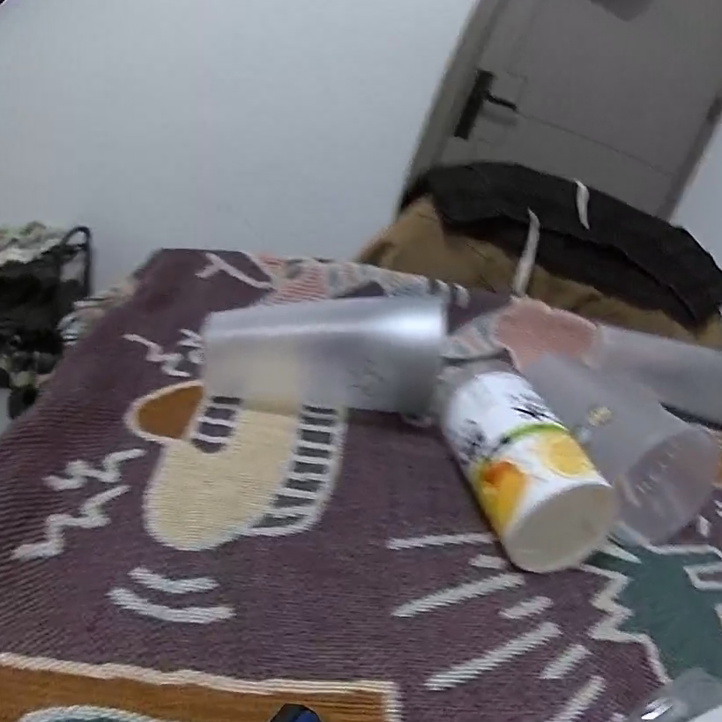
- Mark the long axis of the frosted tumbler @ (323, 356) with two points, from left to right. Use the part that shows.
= (202, 360) and (445, 358)
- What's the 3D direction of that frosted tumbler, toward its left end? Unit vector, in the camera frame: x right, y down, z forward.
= [-0.99, -0.03, 0.15]
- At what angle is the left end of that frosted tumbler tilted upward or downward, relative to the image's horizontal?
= 1 degree down
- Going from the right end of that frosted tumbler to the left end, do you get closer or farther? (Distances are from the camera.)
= farther
